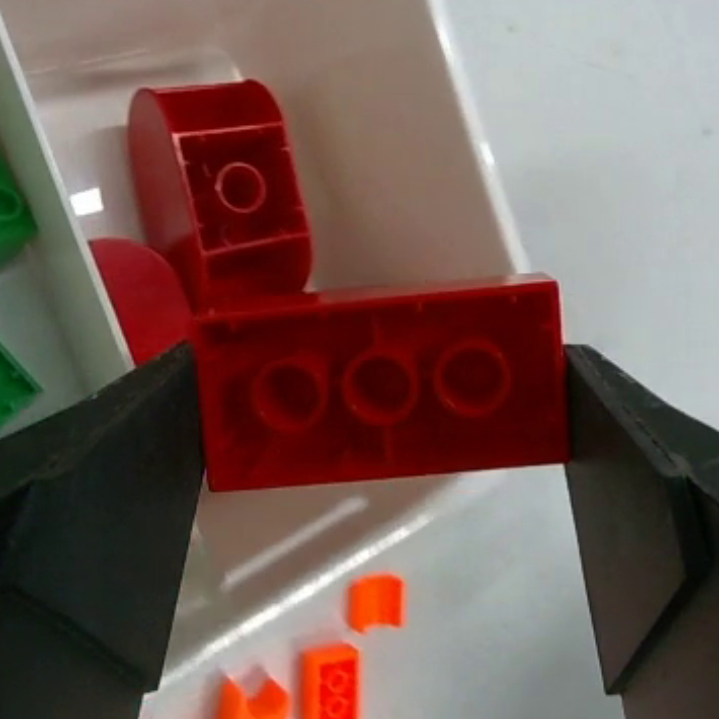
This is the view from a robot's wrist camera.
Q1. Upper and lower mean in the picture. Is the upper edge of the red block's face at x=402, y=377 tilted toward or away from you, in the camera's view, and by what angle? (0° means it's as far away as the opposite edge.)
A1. Toward me by 8 degrees

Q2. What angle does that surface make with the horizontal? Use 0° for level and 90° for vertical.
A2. 33 degrees

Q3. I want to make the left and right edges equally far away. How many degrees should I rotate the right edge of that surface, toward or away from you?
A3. Turn it away from me by 1 degree

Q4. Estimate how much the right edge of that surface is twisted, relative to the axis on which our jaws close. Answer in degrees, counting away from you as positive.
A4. 1

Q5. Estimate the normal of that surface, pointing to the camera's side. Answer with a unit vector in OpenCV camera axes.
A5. (-0.07, 0.12, -0.99)

